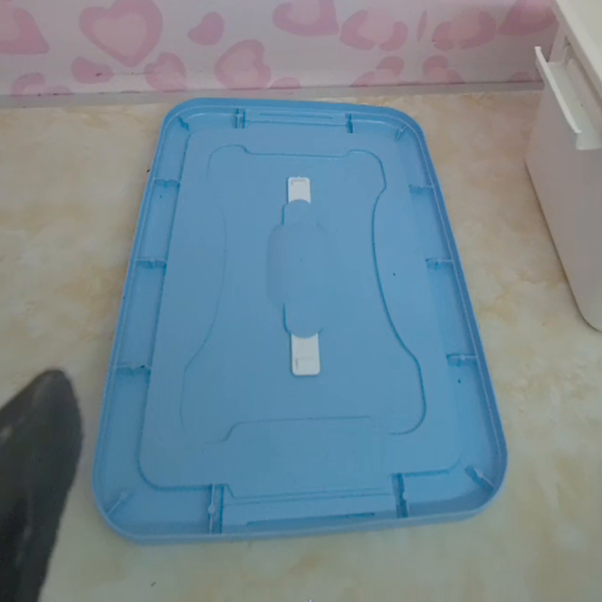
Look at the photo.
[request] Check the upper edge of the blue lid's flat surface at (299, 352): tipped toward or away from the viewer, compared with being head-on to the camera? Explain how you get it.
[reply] Normal (right, down, forward): x=0.09, y=-0.55, z=-0.83
Result: away
